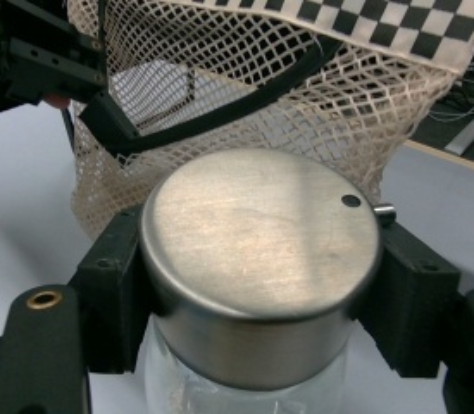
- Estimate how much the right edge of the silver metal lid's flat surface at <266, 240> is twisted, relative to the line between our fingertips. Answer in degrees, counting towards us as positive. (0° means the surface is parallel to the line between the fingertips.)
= -1
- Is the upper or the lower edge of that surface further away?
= The upper edge.
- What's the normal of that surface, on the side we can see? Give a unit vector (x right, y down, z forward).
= (0.06, -0.69, -0.72)
